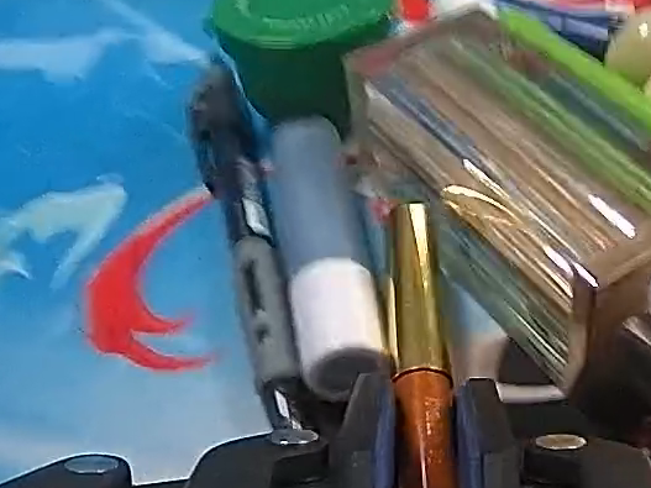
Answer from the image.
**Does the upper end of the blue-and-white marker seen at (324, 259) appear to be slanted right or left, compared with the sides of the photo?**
Left.

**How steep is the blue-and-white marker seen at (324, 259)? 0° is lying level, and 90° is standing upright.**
3 degrees.

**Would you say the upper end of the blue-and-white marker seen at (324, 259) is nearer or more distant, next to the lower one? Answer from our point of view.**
More distant.

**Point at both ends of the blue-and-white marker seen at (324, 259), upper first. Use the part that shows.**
(301, 119) and (348, 398)

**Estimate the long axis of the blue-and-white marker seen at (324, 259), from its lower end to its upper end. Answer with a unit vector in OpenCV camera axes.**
[-0.11, -0.65, 0.75]

